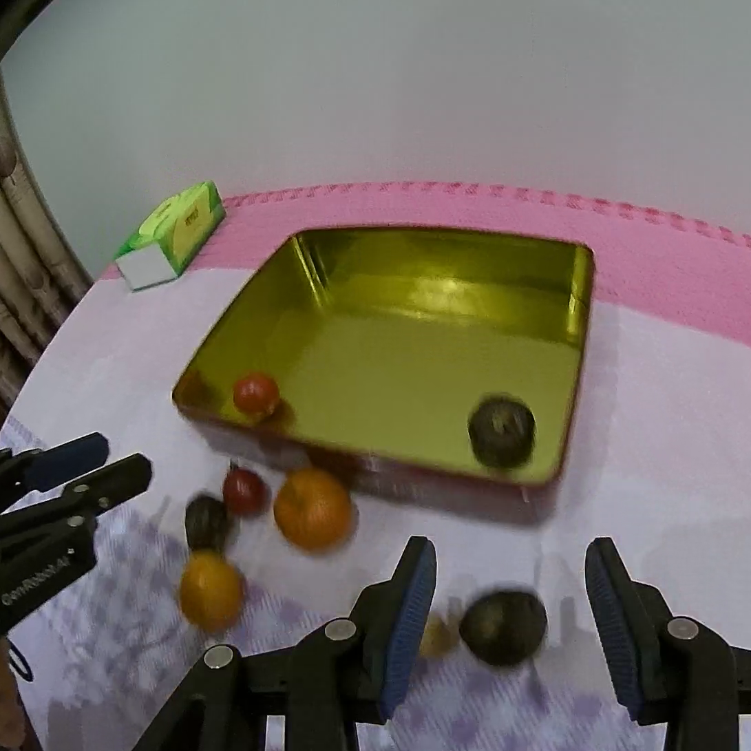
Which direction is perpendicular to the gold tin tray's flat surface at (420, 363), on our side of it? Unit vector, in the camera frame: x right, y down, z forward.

x=-0.27, y=-0.61, z=-0.75

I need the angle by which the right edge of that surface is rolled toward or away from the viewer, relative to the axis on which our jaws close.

Toward by 1 degree

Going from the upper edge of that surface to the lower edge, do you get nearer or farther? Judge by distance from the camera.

Nearer

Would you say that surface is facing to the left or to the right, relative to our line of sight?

Left

